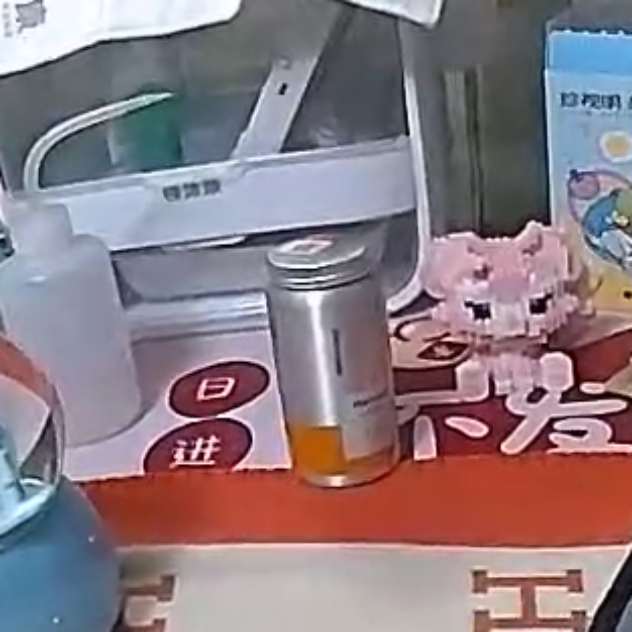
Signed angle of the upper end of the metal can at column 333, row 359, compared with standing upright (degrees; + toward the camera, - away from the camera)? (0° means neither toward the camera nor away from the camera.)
-7
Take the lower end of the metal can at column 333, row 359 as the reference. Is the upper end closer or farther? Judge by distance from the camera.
Closer
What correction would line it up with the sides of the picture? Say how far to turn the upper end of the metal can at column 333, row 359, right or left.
Turn it right by 8°
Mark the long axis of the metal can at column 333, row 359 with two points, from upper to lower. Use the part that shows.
column 315, row 233 and column 351, row 485
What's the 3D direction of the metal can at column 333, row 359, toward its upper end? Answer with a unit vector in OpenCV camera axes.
[-0.14, -0.95, -0.29]
